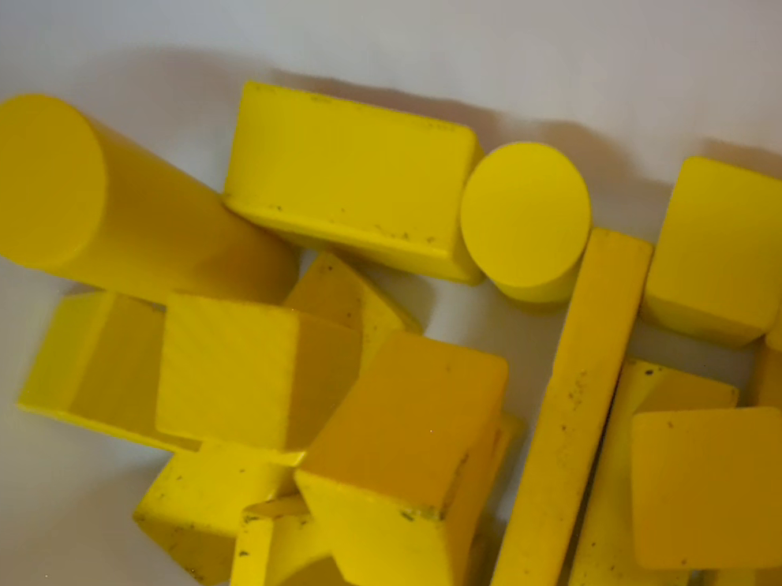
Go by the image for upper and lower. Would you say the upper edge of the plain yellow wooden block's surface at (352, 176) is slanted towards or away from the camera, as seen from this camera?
Away
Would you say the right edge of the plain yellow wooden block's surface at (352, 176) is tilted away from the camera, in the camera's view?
No
